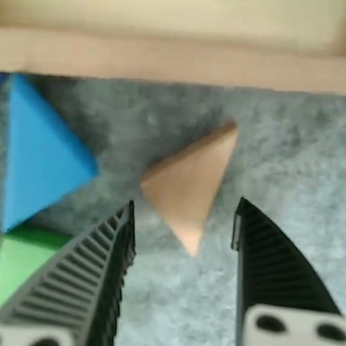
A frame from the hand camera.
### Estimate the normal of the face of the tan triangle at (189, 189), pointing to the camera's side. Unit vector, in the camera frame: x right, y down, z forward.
x=0.24, y=0.45, z=-0.86

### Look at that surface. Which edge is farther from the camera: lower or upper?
The lower edge.

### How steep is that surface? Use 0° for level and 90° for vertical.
2°.

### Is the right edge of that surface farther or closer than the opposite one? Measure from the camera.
Farther.

